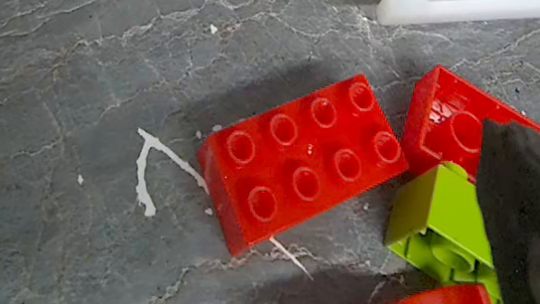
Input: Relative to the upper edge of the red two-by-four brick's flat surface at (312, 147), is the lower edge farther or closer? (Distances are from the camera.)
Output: closer
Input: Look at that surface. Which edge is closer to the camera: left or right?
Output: the left edge
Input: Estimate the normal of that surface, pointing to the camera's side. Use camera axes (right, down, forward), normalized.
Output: x=0.31, y=-0.27, z=-0.91
